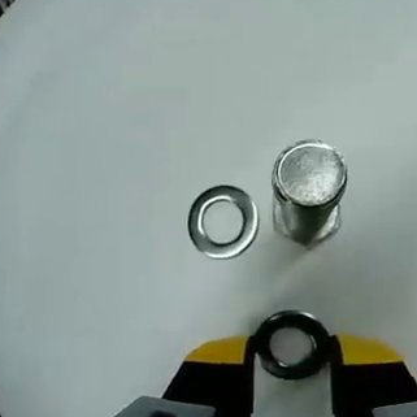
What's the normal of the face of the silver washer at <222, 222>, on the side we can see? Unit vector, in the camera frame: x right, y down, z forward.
x=-0.33, y=-0.17, z=-0.93
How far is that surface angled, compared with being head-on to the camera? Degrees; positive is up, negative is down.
7
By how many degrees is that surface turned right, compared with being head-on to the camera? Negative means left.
-16
